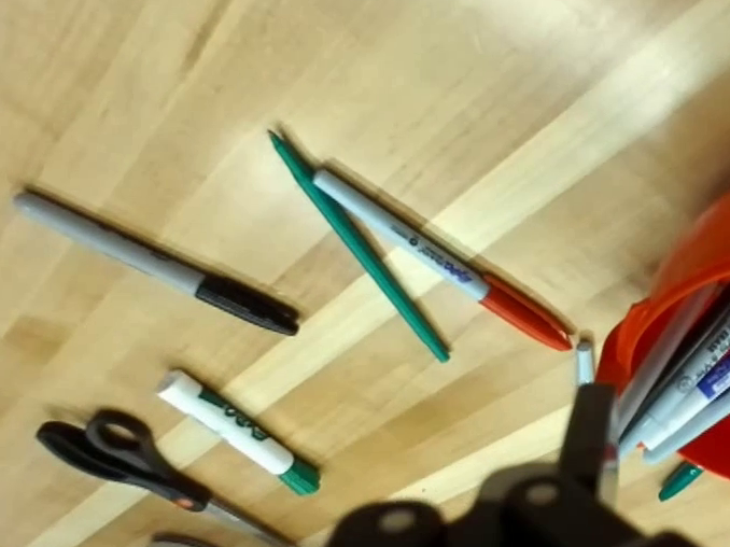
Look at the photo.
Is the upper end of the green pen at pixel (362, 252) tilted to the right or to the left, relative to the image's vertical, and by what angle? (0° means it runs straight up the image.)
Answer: To the left by 38 deg.
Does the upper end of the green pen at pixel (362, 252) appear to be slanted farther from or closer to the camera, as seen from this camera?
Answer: Closer to the camera.
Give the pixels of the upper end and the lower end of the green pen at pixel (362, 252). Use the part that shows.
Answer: (268, 132) and (447, 360)
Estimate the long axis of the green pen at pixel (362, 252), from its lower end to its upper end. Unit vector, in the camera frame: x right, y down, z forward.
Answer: x=-0.52, y=-0.71, z=-0.46
